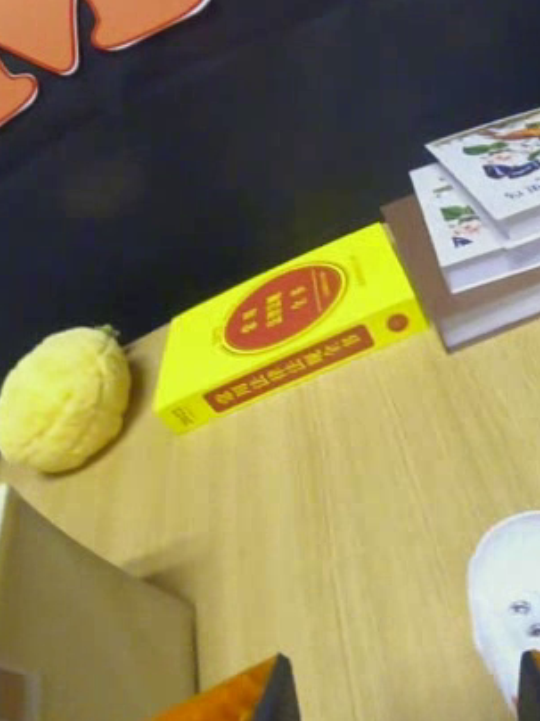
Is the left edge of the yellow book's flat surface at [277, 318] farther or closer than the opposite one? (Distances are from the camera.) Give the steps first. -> Normal (right, down, forward): (-0.49, -0.69, -0.53)
Result: Farther.
